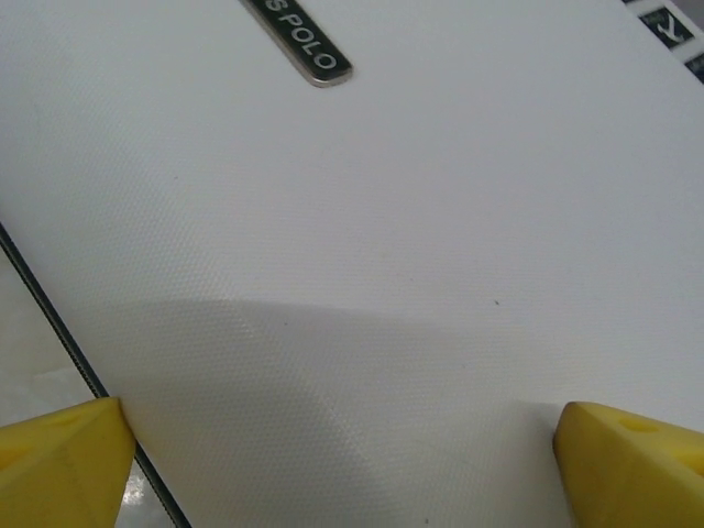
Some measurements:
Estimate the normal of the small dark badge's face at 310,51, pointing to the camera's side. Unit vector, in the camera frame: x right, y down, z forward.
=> [0.27, -0.37, -0.89]
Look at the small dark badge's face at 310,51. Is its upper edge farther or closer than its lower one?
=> Farther.
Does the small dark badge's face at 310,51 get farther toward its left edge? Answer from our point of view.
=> No.
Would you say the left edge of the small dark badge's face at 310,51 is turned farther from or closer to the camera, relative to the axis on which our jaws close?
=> Closer.
